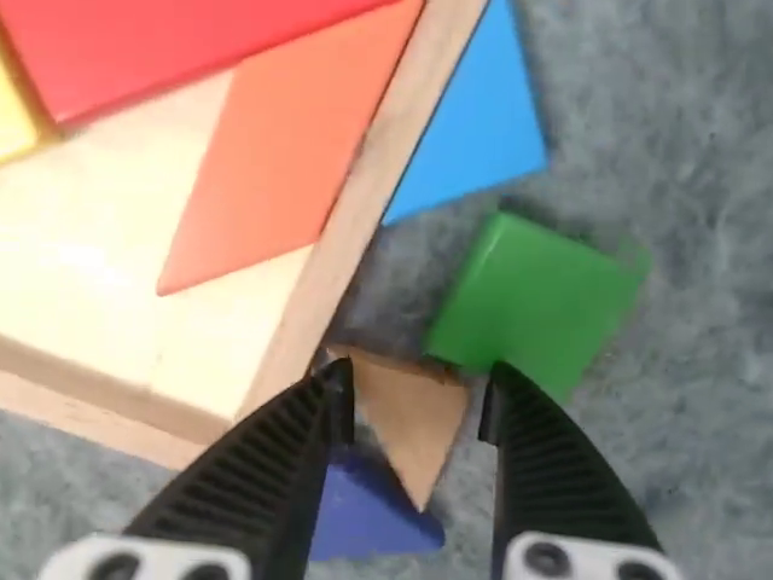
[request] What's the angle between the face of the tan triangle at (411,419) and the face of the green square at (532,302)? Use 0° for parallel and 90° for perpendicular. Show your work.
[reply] Normal (right, down, forward): [-0.04, 0.30, -0.95]
Other normal: [0.02, 0.30, -0.95]
Result: 3°
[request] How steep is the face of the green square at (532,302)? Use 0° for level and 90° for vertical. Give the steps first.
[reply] Normal (right, down, forward): [0.02, 0.30, -0.95]
Up: [0.04, 0.32, -0.95]
Result: 2°
